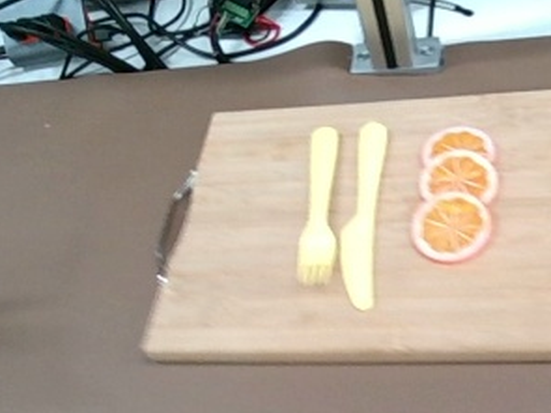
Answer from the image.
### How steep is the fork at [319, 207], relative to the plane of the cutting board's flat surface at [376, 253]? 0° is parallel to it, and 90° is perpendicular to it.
0°

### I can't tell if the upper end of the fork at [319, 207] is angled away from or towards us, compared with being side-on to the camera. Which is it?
Away from us

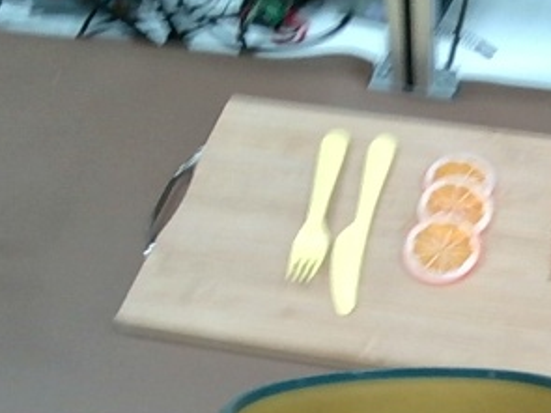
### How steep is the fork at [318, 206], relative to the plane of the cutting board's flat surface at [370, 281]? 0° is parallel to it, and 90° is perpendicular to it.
0°

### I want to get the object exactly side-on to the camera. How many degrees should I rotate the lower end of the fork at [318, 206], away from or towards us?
Turn it 39° away from us

